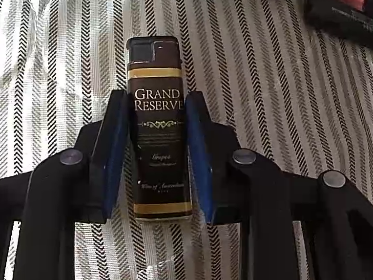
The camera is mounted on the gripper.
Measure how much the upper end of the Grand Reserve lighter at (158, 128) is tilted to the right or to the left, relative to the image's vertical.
to the left by 3°

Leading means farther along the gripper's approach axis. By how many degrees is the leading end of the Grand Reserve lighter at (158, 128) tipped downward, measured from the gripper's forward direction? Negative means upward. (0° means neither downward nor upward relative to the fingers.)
-51

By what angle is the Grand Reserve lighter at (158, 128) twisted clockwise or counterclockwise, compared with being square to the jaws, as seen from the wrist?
counterclockwise by 4°

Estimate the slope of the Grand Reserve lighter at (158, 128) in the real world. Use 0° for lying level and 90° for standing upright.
1°

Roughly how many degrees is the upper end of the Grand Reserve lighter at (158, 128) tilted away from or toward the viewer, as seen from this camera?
away from the viewer by 4°

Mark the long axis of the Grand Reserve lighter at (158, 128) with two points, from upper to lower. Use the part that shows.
(152, 35) and (163, 220)

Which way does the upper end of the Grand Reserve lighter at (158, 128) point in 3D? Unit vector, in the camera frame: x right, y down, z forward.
x=-0.08, y=-1.00, z=0.03

